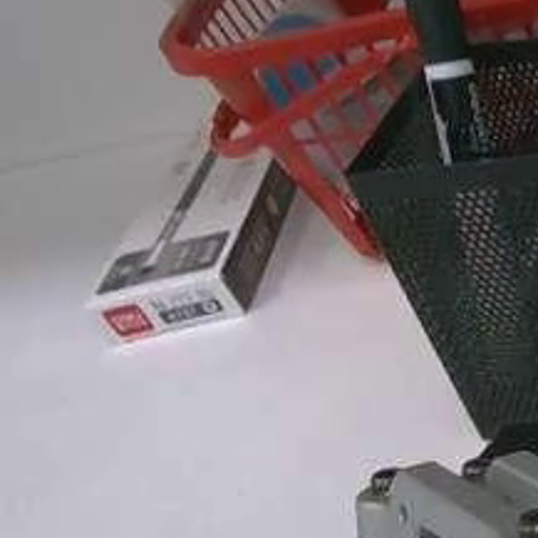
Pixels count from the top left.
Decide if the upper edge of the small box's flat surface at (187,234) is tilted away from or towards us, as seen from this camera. Away.
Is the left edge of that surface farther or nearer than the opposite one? Farther.
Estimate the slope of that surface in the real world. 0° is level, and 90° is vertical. 0°.
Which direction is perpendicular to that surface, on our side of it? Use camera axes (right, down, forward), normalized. x=-0.44, y=-0.74, z=-0.50
